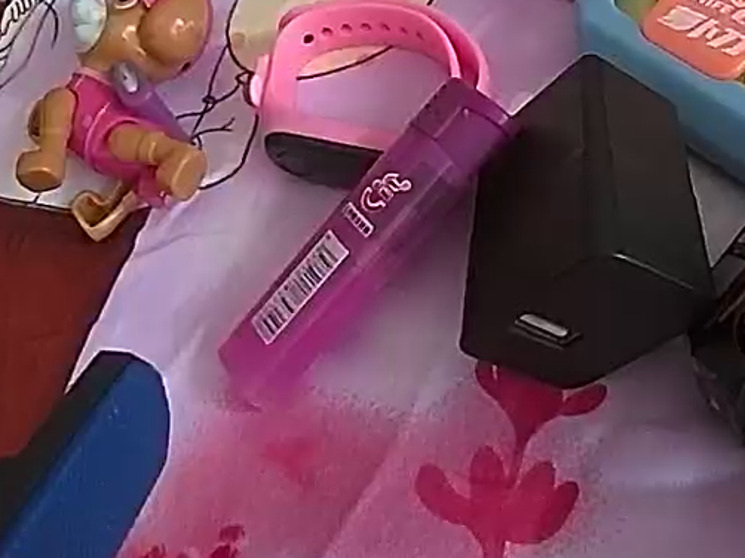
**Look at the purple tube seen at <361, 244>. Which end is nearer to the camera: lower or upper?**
Upper.

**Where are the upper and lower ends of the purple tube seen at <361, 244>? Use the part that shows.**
<487, 95> and <236, 392>

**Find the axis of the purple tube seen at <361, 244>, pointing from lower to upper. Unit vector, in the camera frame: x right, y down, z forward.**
(0.64, -0.75, -0.16)

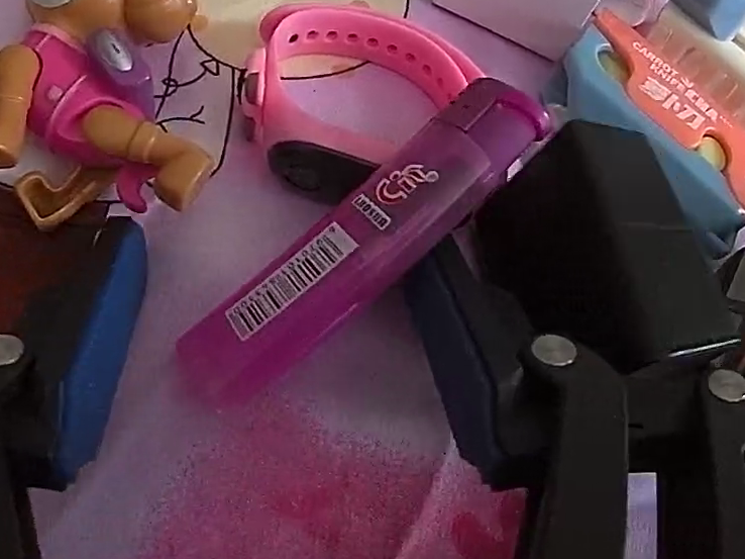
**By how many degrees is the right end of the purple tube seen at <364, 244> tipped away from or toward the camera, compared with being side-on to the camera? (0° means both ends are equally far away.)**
4° away.

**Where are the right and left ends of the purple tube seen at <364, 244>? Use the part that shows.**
<525, 89> and <192, 386>

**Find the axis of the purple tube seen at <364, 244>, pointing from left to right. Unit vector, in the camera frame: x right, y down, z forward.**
(0.74, -0.67, 0.04)

